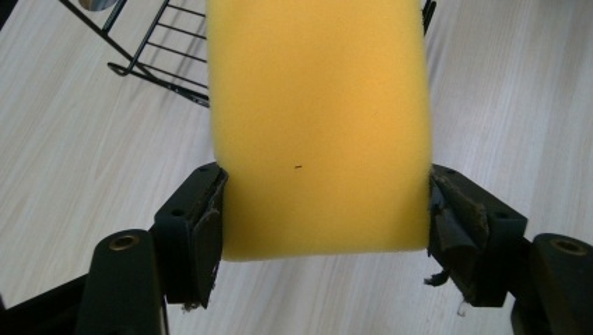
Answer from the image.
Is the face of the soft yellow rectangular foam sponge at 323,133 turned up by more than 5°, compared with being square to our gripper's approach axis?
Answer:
Yes.
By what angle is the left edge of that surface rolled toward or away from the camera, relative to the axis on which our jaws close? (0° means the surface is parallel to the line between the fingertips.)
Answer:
Away from the camera by 3°.
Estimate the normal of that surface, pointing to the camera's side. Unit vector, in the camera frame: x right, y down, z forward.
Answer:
[-0.05, 0.01, -1.00]
